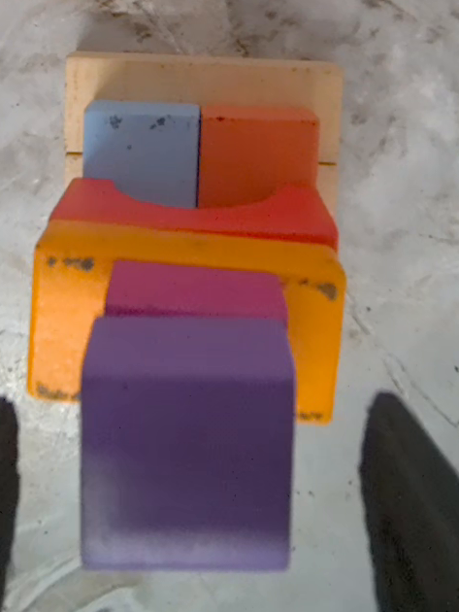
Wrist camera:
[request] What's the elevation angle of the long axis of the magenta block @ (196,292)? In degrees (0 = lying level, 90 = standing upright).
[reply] 2°
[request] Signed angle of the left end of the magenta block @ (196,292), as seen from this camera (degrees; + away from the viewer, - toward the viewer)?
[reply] 0
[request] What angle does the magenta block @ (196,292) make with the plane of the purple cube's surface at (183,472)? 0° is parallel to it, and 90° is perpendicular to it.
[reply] 1°
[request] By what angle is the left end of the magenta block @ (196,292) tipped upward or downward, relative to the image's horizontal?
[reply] 4° up
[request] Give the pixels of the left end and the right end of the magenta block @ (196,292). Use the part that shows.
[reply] (107,286) and (285,298)
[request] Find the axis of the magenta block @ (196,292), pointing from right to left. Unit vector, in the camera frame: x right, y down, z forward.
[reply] x=-1.00, y=-0.05, z=-0.05
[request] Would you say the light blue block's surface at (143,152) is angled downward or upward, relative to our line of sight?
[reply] Down
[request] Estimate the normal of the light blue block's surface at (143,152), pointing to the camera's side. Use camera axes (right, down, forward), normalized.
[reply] x=0.03, y=0.41, z=-0.91
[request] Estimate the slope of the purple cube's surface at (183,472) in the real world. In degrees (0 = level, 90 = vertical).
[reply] 1°
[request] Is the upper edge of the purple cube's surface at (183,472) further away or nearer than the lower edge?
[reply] Nearer
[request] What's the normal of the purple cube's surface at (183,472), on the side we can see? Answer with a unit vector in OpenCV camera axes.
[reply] x=0.04, y=0.44, z=-0.90
